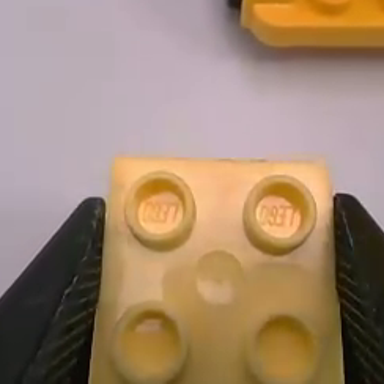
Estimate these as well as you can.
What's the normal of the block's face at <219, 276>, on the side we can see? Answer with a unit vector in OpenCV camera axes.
[-0.03, -0.17, -0.99]
